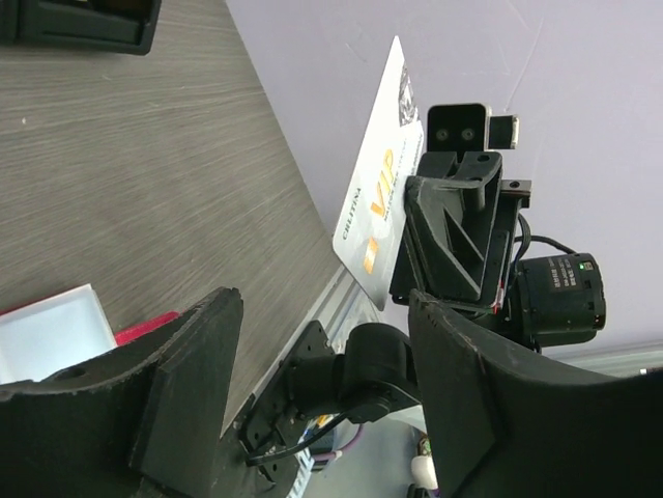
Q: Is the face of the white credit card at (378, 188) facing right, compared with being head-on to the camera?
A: yes
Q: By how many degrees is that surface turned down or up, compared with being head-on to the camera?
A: 4 deg down
